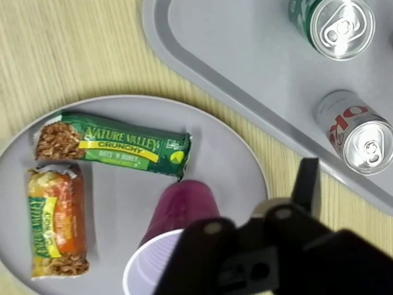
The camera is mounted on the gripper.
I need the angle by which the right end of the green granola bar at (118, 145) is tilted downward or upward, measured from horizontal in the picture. downward by 11°
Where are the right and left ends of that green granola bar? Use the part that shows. (187, 158) and (37, 129)
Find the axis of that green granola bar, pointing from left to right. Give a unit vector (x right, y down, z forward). [0.97, 0.22, 0.03]
